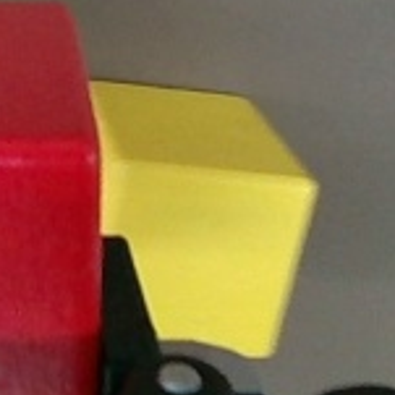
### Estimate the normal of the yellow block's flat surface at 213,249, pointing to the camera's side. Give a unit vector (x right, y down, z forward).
x=0.26, y=0.48, z=-0.84

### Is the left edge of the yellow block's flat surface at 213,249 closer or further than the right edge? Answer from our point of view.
Closer

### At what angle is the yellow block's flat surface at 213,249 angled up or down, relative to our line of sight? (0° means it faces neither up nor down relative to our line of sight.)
33° down

